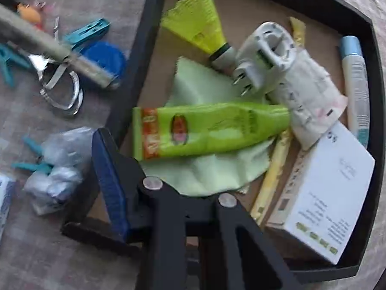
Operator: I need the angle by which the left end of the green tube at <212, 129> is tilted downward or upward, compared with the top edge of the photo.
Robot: down by 7°
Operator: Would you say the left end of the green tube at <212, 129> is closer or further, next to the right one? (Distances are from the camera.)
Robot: closer
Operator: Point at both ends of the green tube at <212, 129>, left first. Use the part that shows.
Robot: <132, 136> and <289, 118>
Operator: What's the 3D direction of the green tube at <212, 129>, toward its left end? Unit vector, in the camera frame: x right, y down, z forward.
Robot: x=-0.96, y=0.06, z=-0.26
